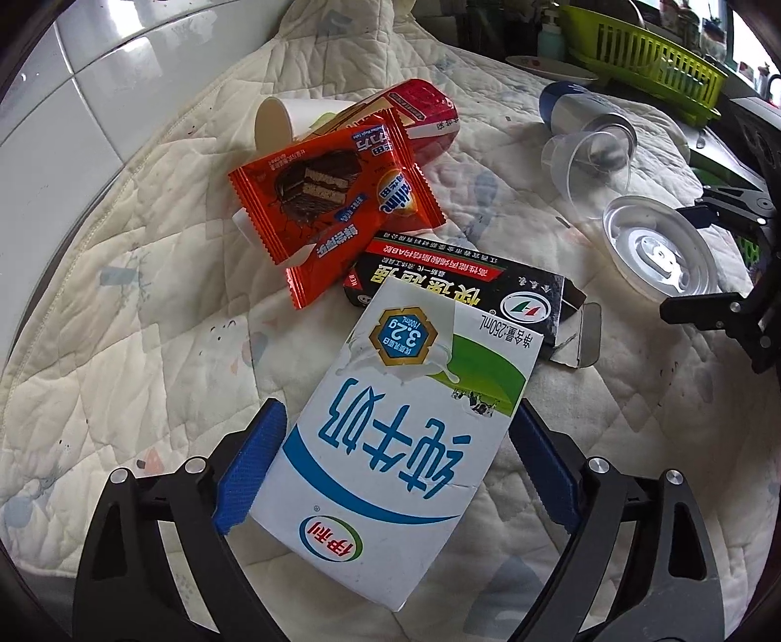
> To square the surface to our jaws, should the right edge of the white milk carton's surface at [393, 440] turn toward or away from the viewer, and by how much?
turn it 8° away from the viewer
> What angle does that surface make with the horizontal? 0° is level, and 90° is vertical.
1°
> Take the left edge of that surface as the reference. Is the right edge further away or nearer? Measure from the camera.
nearer
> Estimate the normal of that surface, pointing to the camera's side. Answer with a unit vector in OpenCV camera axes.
[-0.15, -0.49, -0.86]
